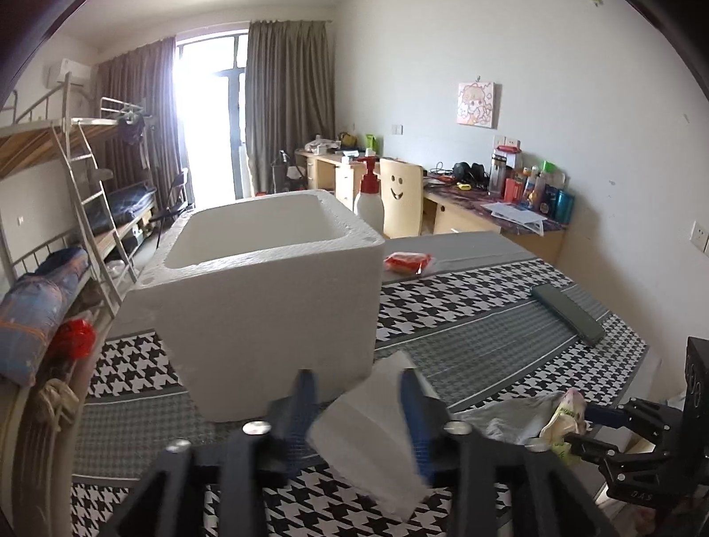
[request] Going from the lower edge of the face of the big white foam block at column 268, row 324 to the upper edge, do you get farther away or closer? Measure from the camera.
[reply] Closer.
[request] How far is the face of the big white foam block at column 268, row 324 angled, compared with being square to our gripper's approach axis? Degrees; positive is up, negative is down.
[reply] -22
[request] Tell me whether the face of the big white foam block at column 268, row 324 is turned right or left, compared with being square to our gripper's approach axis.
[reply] Right.
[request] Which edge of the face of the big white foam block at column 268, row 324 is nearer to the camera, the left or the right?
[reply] The left edge.
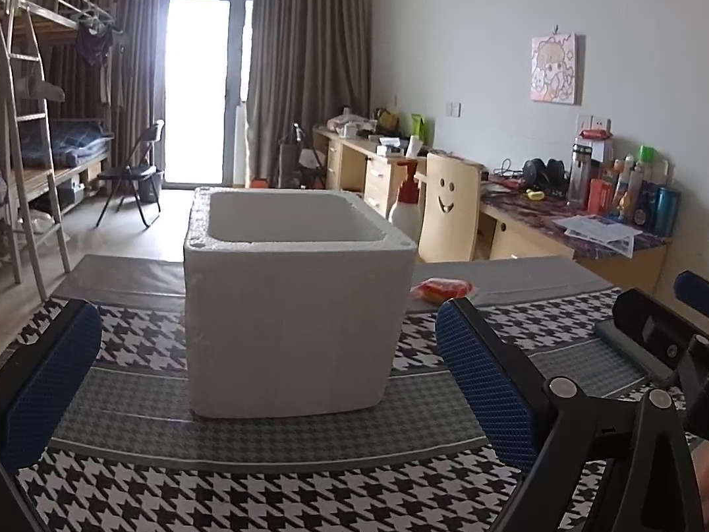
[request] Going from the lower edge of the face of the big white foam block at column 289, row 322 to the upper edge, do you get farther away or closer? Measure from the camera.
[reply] Closer.
